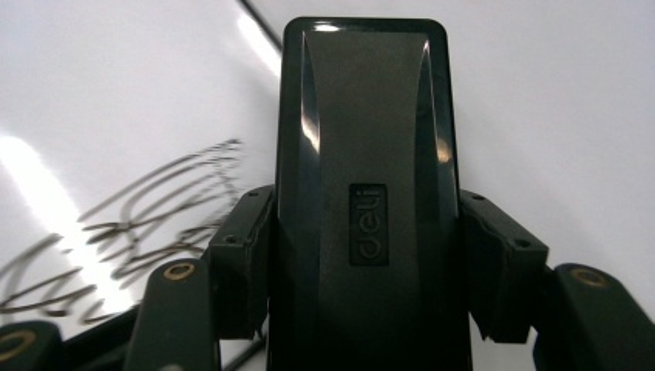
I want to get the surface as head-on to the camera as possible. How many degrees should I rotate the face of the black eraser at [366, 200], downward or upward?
turn it 10° down
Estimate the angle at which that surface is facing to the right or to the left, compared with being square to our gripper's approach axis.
1° left
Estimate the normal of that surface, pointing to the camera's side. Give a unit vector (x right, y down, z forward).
[-0.01, -0.21, -0.98]
